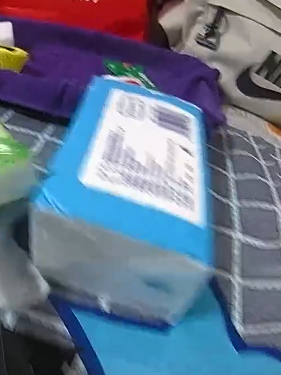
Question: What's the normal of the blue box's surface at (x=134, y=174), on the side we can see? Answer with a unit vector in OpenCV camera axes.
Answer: [0.27, -0.73, -0.63]

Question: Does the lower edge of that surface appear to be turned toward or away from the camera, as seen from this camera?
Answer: Toward

